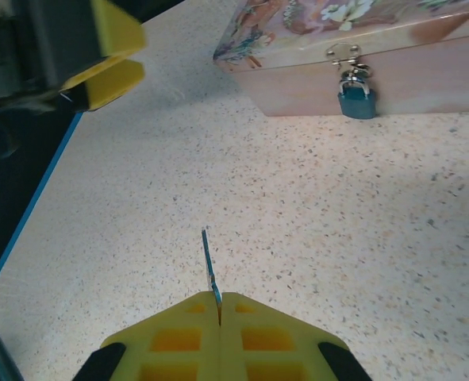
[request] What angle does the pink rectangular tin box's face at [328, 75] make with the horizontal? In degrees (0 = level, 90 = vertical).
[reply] 88 deg
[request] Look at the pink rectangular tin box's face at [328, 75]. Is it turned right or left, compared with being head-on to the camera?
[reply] left
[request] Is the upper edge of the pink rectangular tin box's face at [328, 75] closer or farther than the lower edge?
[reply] closer
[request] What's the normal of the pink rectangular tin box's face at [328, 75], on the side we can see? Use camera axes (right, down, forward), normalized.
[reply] [-0.37, 0.91, -0.19]
